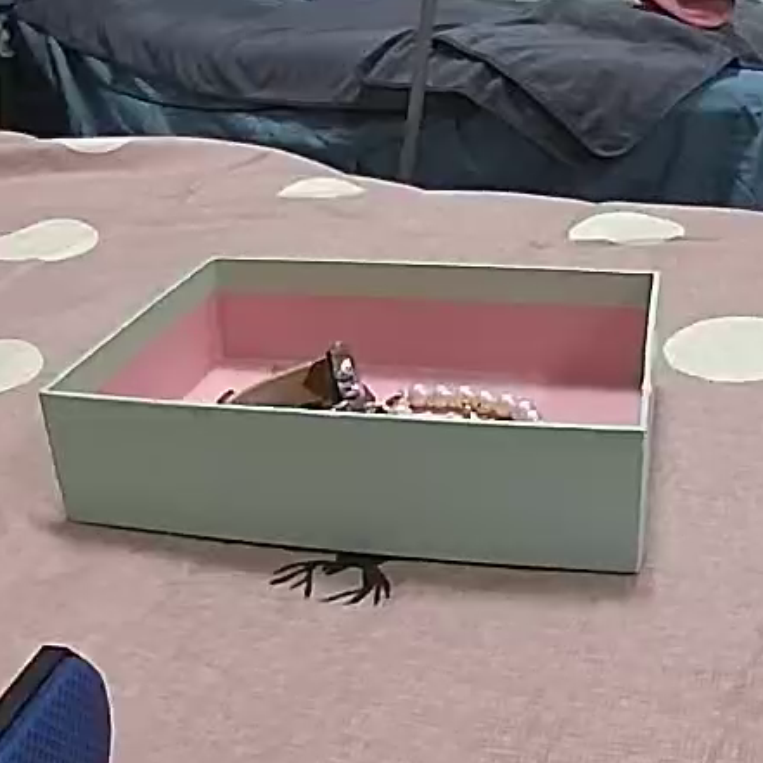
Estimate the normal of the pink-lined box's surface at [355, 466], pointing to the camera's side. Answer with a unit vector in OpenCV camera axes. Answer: x=-0.26, y=0.39, z=-0.89
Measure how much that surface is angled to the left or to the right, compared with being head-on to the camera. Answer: left by 18°
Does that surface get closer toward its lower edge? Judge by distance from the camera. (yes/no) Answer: no
